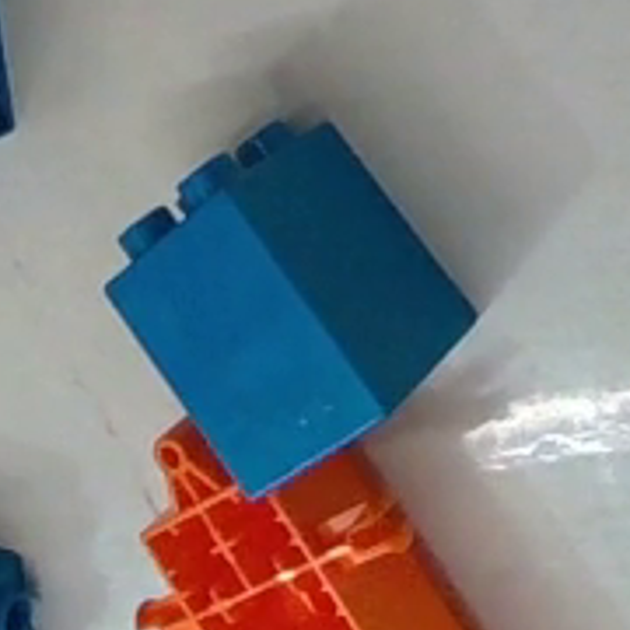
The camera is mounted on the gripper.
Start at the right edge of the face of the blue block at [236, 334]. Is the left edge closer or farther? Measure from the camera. farther
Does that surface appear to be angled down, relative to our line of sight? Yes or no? yes
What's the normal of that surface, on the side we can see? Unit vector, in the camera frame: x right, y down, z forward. x=-0.48, y=0.40, z=-0.78
